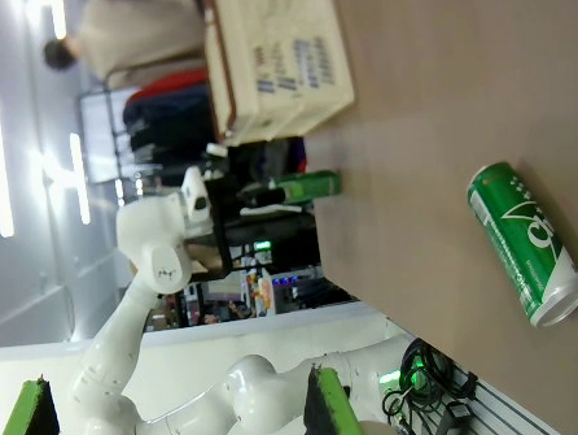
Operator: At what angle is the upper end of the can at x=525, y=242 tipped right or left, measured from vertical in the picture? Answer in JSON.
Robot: {"direction": "left", "degrees": 28}
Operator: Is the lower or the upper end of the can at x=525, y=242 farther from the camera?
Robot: upper
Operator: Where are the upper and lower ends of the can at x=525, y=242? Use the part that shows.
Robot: x=482, y=168 and x=562, y=319
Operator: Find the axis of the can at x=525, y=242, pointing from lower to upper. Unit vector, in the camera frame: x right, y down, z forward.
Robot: (-0.19, -0.74, 0.65)
